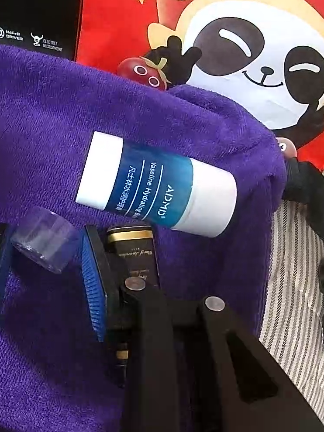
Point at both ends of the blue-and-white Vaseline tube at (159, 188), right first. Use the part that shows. (234, 213) and (83, 163)
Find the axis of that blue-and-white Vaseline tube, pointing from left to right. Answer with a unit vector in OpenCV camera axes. (0.90, 0.29, 0.33)
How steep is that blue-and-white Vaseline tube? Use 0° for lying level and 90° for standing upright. 2°.
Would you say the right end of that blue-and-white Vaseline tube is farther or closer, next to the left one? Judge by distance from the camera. Farther.
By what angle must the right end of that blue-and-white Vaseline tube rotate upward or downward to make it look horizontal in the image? Turn it 18° up.
